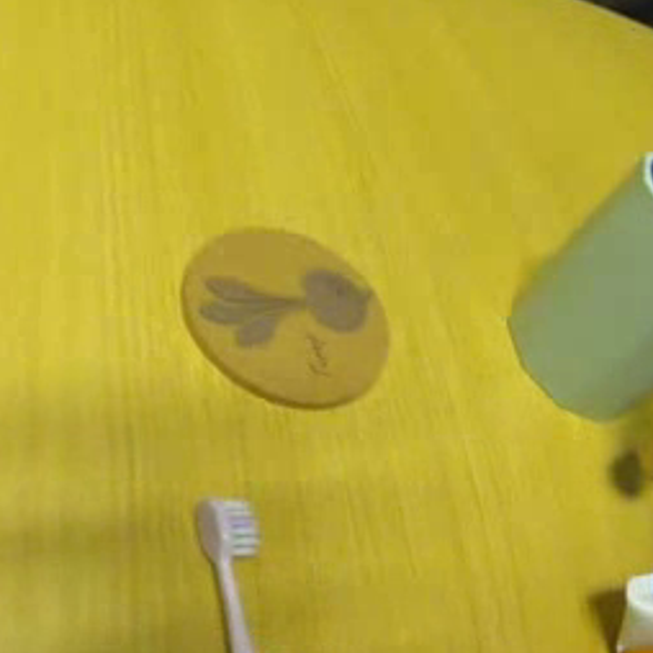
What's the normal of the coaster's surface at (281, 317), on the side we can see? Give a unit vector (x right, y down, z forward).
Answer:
[0.45, -0.55, -0.71]
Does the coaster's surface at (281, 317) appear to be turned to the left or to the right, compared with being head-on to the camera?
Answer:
right
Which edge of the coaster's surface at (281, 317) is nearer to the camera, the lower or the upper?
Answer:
lower
